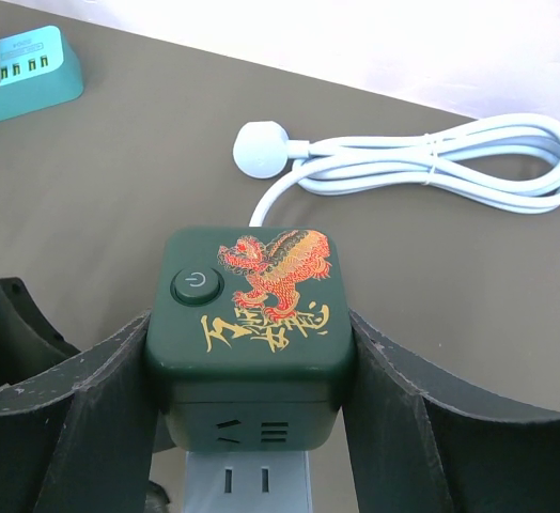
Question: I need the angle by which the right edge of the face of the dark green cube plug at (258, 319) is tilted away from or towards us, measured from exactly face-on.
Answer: 1 degree away

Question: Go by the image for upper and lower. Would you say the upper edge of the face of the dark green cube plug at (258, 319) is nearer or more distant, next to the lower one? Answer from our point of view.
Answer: more distant

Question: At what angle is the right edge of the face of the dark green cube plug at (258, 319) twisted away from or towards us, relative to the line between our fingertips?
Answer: 1 degree away

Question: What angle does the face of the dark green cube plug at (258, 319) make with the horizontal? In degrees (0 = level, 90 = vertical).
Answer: 13 degrees

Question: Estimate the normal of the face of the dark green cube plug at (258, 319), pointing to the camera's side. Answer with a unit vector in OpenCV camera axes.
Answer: [0.07, -0.54, -0.84]

